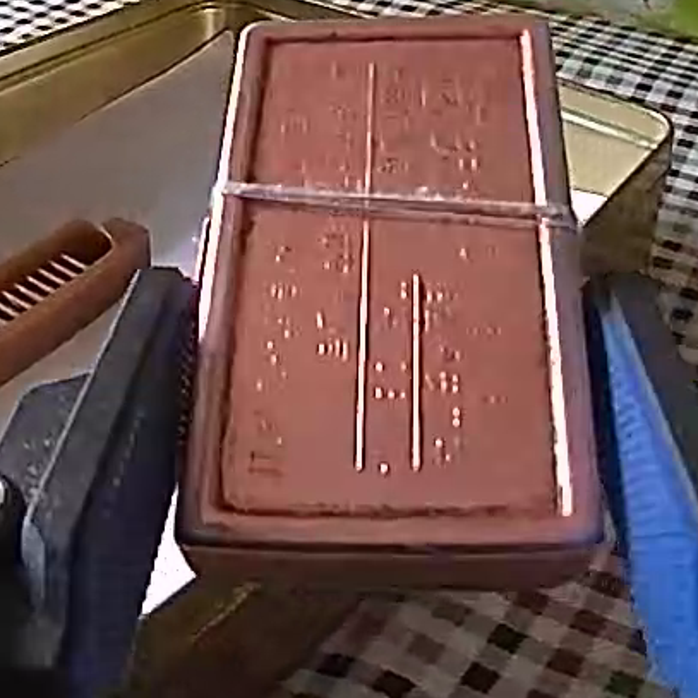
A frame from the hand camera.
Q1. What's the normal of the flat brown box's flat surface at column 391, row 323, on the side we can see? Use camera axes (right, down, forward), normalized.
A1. (-0.09, -0.47, -0.88)

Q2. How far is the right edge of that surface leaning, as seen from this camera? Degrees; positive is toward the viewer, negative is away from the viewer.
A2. 4

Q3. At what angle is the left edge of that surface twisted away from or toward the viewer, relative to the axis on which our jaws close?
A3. away by 4°

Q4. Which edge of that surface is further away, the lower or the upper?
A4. upper

